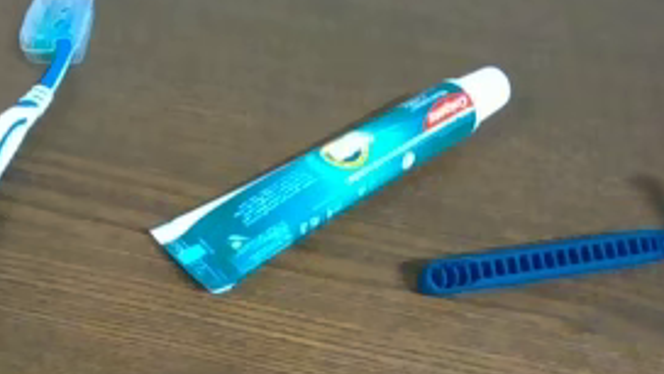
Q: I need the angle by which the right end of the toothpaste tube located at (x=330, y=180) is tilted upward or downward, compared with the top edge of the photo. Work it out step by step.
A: Ends: right (x=507, y=78); left (x=172, y=272)
Result: up by 30 degrees
